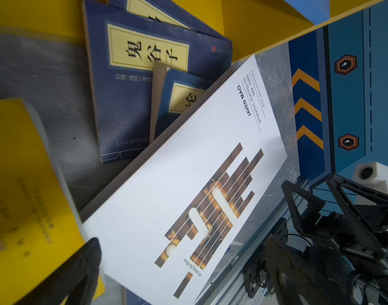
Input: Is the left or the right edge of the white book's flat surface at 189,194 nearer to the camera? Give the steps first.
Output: Normal (right, down, forward): (0.58, 0.16, -0.80)
Result: left
